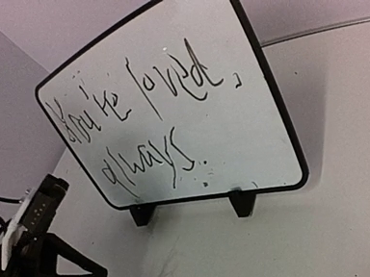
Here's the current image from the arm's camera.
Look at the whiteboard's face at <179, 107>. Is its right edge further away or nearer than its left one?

Nearer.

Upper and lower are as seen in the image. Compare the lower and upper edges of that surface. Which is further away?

The lower edge.

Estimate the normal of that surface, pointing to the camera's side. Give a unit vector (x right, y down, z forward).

(-0.47, 0.50, -0.72)

